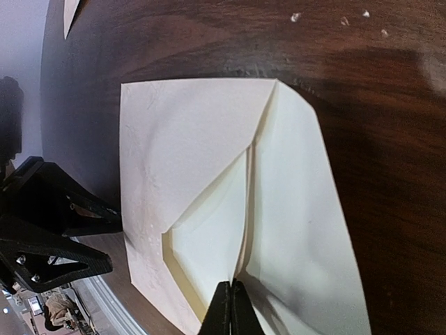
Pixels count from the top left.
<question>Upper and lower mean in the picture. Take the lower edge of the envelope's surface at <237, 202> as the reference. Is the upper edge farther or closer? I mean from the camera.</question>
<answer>Closer</answer>
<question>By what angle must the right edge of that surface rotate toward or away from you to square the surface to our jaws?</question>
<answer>Turn it away from me by 40°</answer>
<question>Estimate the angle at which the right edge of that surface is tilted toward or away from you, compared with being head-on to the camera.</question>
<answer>Toward by 40°</answer>
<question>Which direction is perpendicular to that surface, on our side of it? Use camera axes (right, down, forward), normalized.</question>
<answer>[-0.66, 0.16, -0.73]</answer>
